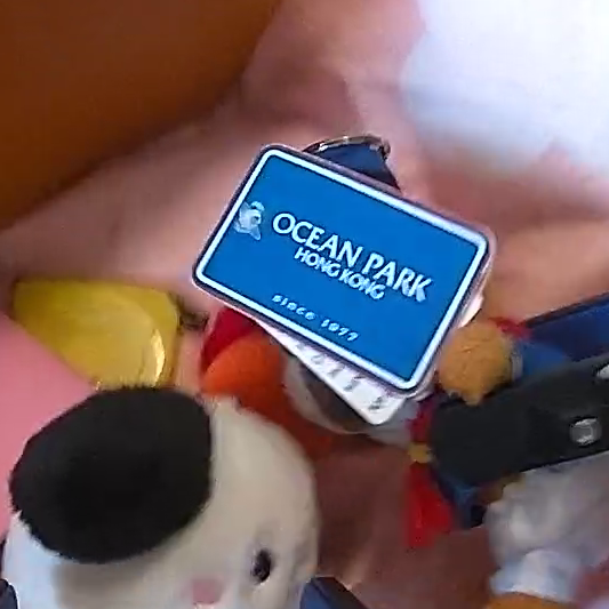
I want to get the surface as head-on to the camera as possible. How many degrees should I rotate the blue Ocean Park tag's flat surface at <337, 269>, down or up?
turn it down by 17 degrees

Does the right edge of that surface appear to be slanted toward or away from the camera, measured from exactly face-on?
toward

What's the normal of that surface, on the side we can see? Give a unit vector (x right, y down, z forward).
(-0.35, -0.25, -0.91)

